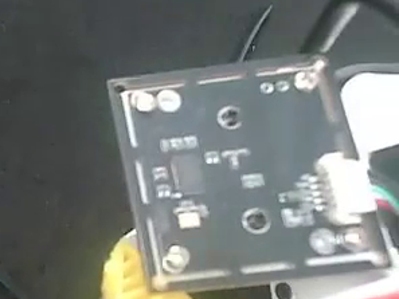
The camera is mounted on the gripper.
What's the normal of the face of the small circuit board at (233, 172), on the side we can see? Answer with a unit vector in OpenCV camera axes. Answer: [0.18, -0.20, -0.96]
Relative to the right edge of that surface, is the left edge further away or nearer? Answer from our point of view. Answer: Nearer.
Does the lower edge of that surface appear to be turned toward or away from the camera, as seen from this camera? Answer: Toward.
